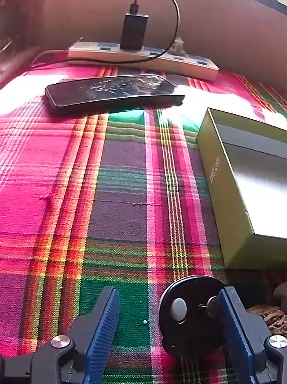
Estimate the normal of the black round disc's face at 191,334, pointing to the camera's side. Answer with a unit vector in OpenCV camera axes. [0.02, -0.32, -0.95]
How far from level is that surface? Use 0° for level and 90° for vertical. 27°
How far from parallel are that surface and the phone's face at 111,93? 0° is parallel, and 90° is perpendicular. 28°
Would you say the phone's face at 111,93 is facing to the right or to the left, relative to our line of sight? to the right
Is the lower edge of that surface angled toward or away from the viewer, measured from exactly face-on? toward the viewer
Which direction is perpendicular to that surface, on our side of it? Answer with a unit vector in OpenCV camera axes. [0.14, -0.70, -0.70]
